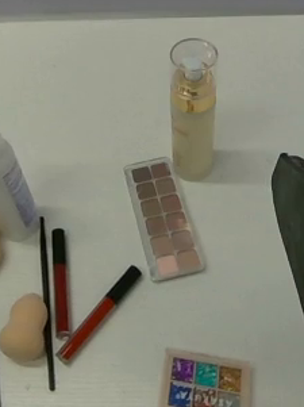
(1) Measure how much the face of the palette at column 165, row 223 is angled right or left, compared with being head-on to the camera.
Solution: 2° left.
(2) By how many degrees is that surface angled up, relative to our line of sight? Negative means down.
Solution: 28
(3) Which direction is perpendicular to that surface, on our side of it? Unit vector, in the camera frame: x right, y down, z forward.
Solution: [-0.05, -0.50, -0.87]
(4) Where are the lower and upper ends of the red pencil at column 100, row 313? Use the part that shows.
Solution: column 61, row 360 and column 137, row 268
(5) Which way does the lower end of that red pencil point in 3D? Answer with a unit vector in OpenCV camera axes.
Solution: [-0.62, 0.70, -0.36]
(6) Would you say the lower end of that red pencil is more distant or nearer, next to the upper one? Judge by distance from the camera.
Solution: Nearer.
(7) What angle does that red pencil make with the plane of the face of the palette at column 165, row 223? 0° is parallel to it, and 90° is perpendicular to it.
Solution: 0°.
